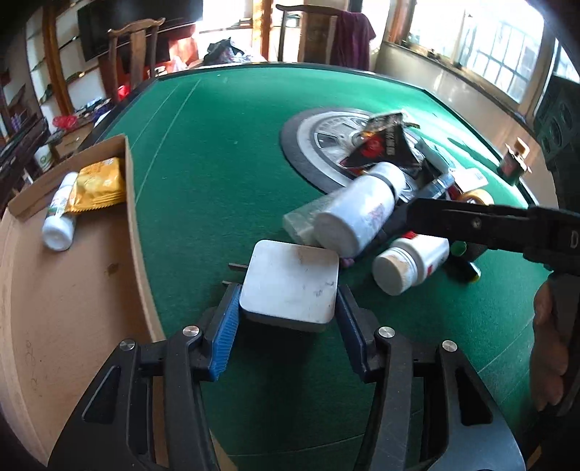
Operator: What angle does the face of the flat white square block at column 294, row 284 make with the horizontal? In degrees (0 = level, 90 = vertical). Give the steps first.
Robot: Normal (right, down, forward): (0.03, -0.55, -0.84)
Up: (0.07, -0.56, -0.83)
Result: 2 degrees
